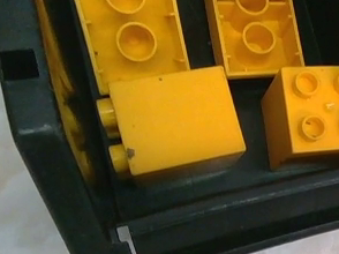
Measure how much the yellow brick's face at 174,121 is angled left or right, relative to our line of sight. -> Right by 1 deg.
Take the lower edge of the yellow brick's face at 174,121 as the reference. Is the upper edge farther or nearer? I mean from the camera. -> Farther.
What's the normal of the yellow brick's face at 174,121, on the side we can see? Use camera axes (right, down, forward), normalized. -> (0.01, -0.26, -0.97)
